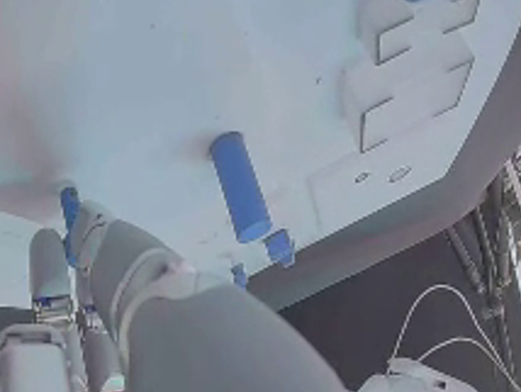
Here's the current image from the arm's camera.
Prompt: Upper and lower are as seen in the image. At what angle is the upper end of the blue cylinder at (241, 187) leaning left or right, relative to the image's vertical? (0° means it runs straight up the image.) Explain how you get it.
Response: Ends: upper (222, 136); lower (258, 238)
Result: 19 degrees left

